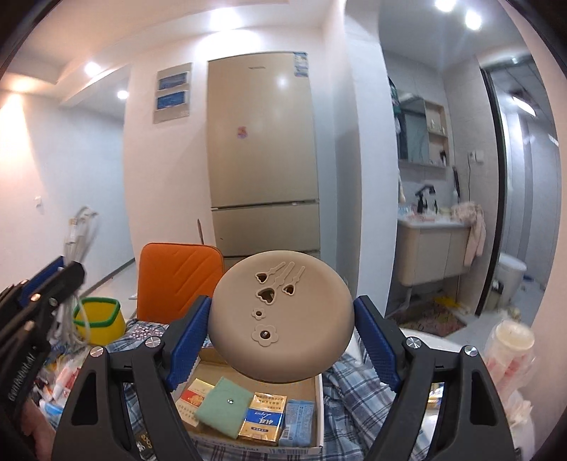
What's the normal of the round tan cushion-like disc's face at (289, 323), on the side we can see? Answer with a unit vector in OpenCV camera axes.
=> (0.00, -0.77, -0.63)
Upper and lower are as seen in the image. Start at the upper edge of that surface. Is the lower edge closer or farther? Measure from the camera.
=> Closer
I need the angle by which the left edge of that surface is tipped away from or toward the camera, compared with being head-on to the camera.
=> 1 degree toward the camera
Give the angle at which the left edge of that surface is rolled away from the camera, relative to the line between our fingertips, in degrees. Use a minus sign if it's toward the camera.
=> 0
